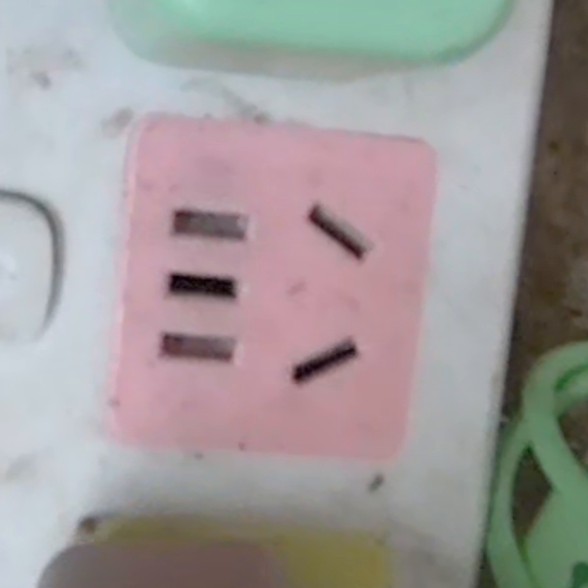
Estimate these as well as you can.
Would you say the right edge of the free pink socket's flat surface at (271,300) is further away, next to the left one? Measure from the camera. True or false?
true
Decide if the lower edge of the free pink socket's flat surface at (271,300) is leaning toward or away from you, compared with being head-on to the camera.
away from me
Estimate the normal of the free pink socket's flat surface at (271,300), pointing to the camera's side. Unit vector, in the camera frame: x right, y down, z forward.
[0.20, 0.21, -0.96]
